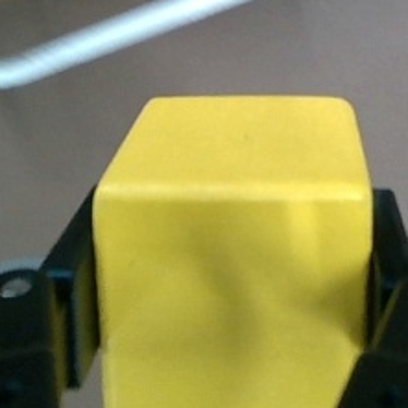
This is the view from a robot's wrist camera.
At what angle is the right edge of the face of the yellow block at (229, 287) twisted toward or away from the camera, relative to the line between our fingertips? Away from the camera by 2 degrees
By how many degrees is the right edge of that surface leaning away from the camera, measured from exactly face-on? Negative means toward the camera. -2
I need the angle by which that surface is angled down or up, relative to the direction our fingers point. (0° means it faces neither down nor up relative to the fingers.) 0 degrees
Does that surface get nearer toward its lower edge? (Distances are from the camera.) Nope
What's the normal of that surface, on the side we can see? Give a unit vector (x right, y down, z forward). (-0.07, 0.43, -0.90)
